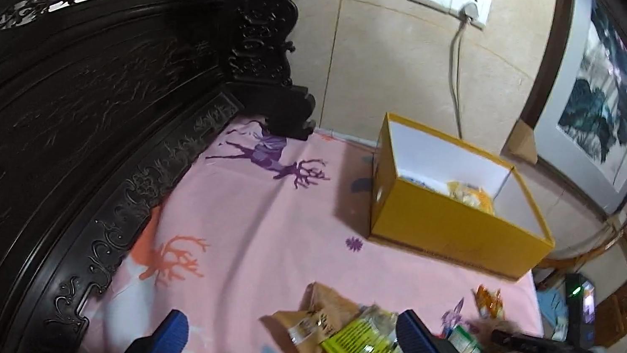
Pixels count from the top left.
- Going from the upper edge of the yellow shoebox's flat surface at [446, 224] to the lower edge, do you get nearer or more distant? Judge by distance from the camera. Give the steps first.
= Normal (right, down, forward): (-0.21, 0.59, -0.78)
Result: more distant
